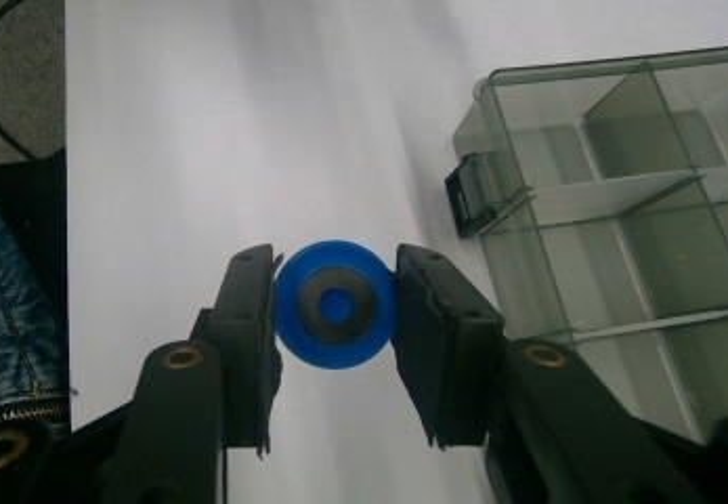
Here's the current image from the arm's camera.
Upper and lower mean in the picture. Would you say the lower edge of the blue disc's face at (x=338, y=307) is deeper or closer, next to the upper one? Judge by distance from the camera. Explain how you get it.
Normal (right, down, forward): (0.14, 0.08, -0.99)
Result: deeper
